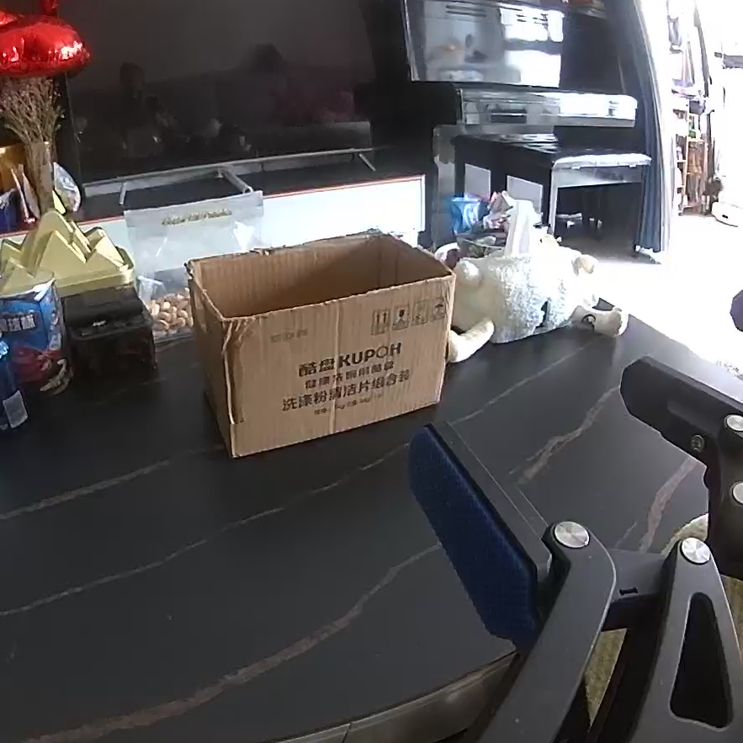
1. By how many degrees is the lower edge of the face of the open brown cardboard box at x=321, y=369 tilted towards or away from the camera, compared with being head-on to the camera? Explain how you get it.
Normal (right, down, forward): [0.45, 0.52, -0.72]
Result: 34° away
